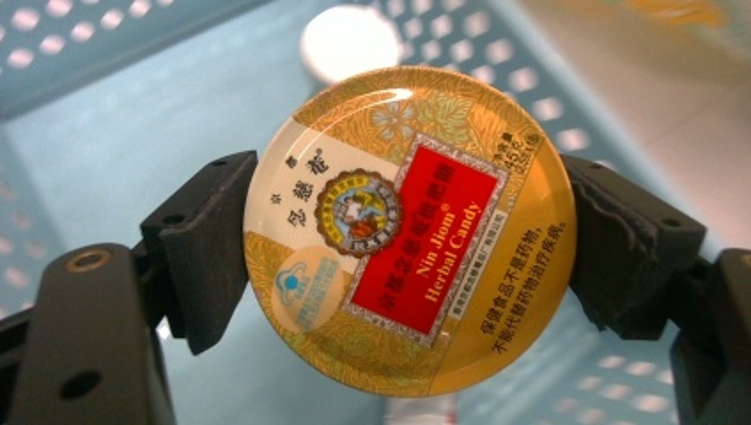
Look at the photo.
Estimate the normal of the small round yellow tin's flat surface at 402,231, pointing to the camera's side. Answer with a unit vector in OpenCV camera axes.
x=-0.04, y=0.05, z=-1.00
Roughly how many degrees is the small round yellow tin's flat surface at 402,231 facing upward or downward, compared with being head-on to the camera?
5° down
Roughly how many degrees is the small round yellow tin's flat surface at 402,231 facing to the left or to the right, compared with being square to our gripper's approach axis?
2° left
